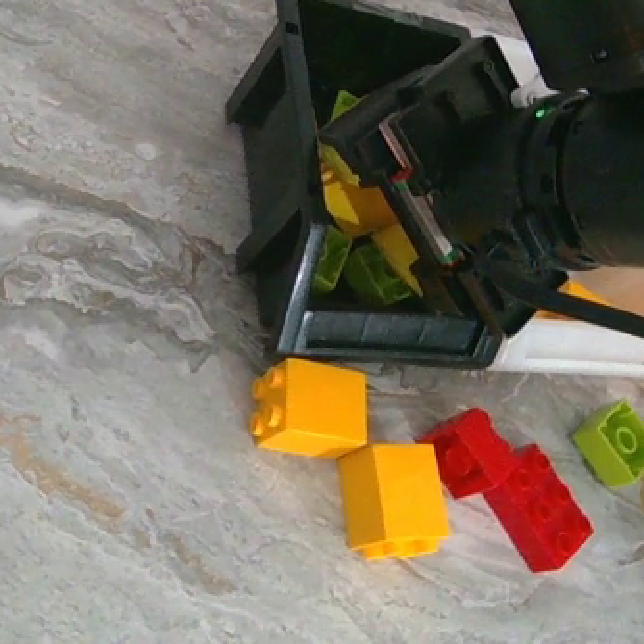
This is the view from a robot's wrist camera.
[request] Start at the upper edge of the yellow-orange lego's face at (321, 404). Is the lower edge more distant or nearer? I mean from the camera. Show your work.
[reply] Normal (right, down, forward): x=0.44, y=-0.33, z=-0.83
Result: Nearer
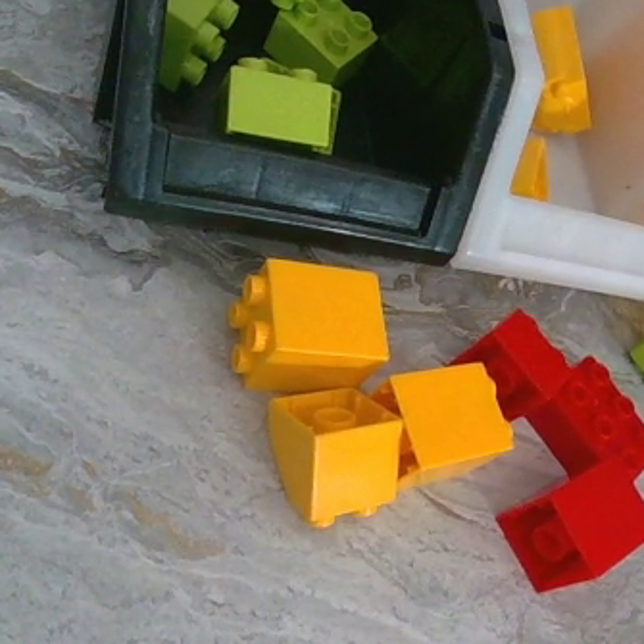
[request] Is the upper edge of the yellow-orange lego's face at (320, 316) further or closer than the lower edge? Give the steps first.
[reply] Normal (right, down, forward): x=0.39, y=-0.43, z=-0.82
Result: Further
